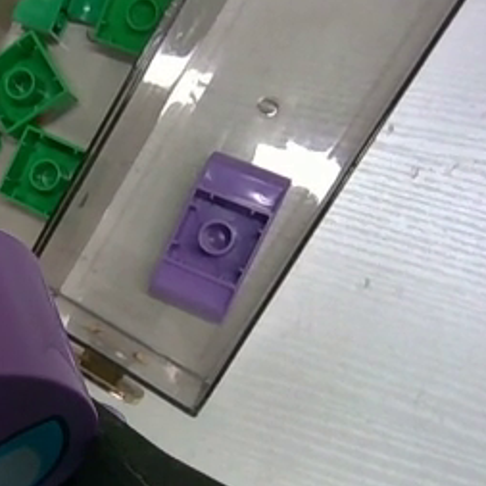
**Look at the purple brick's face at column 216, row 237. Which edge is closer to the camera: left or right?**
Right

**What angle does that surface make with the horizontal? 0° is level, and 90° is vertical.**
10 degrees

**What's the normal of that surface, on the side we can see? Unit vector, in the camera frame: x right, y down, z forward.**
x=-0.20, y=-0.09, z=-0.98

